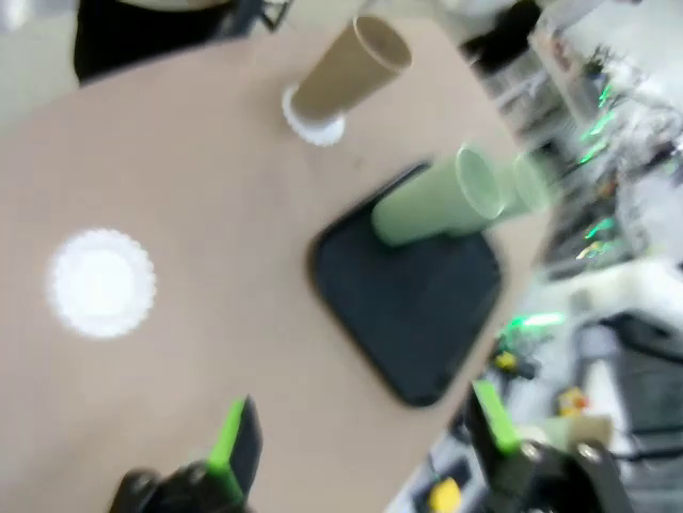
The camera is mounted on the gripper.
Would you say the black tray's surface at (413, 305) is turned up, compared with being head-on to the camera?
yep

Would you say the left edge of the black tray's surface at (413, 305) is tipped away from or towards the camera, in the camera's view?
towards

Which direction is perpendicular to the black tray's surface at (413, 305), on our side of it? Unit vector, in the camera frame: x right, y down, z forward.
[0.56, -0.28, -0.78]

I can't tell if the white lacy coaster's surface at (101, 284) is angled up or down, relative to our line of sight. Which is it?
up

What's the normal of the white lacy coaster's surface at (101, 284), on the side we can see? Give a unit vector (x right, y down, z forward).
[0.56, -0.27, -0.79]

